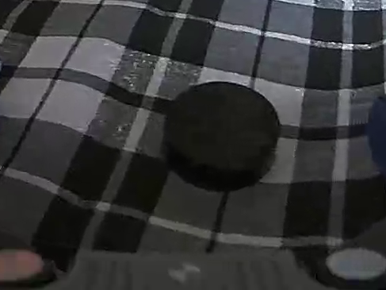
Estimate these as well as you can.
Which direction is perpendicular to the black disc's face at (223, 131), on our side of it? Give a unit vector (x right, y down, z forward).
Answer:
[0.01, -0.62, -0.78]
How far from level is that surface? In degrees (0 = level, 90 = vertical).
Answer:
2 degrees
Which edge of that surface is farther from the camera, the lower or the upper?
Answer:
upper
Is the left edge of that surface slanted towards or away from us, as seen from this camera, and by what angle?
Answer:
3 degrees towards
